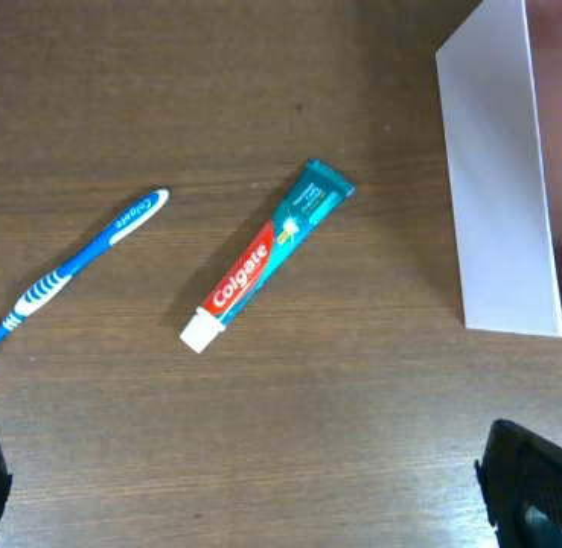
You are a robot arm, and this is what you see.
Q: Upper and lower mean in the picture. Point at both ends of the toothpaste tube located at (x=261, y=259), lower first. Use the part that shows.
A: (x=189, y=346) and (x=335, y=170)
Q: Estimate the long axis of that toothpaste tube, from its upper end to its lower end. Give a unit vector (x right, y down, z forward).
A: x=-0.61, y=0.76, z=-0.21
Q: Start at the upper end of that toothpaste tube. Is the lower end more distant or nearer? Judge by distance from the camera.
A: nearer
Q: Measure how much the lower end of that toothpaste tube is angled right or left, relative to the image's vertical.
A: left by 39°
